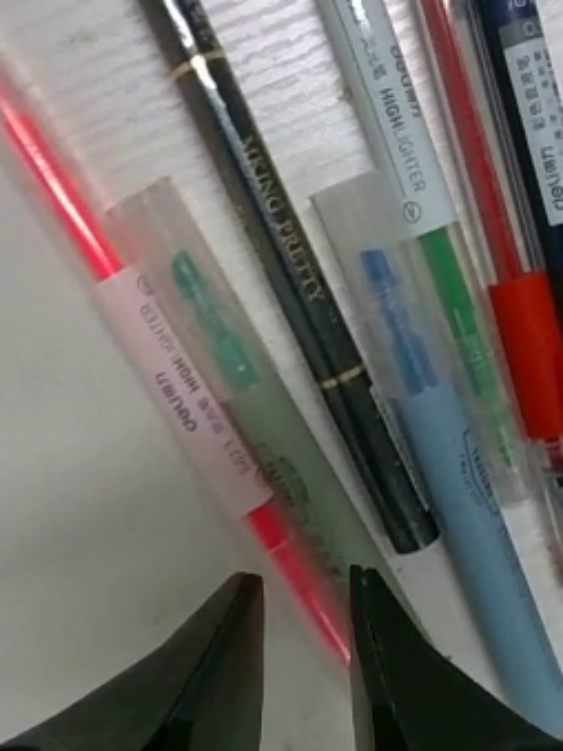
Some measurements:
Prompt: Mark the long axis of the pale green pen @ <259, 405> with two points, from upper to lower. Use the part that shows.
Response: <135, 194> and <377, 604>

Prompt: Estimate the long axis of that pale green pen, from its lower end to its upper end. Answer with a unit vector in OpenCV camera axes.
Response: [-0.50, -0.86, -0.05]

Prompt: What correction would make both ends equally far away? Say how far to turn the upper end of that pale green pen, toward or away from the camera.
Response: turn it 4° away from the camera

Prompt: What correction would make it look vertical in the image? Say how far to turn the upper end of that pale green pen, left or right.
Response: turn it 31° right

